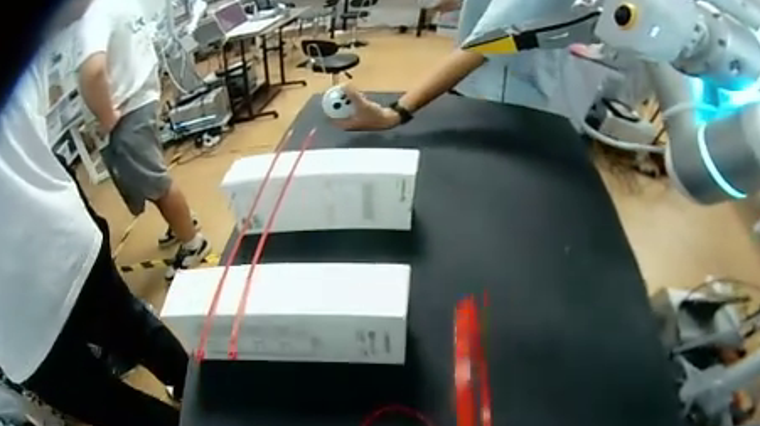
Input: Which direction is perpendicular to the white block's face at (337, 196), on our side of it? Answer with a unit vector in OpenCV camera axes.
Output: x=-0.09, y=0.67, z=-0.74
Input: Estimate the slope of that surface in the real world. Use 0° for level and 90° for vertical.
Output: 90 degrees.
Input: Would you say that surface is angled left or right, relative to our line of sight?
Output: Left.
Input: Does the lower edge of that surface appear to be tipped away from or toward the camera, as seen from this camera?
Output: Away.
